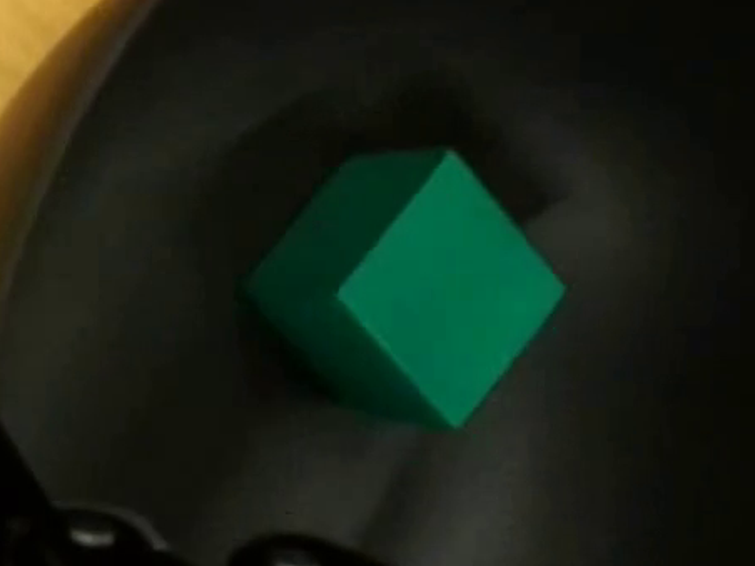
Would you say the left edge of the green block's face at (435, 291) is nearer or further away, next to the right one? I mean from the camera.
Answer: nearer
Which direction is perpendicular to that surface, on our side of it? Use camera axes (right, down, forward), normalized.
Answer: x=0.53, y=0.06, z=-0.85
